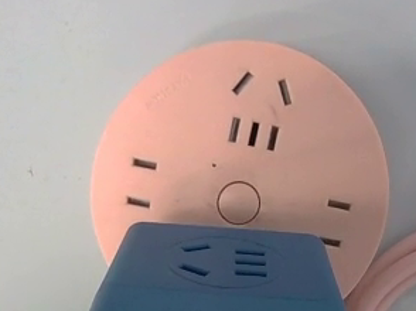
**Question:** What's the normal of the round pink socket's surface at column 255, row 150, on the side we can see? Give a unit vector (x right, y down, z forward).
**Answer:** x=-0.03, y=-0.03, z=-1.00

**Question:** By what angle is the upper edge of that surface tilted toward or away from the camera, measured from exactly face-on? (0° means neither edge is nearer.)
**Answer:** 2 degrees away

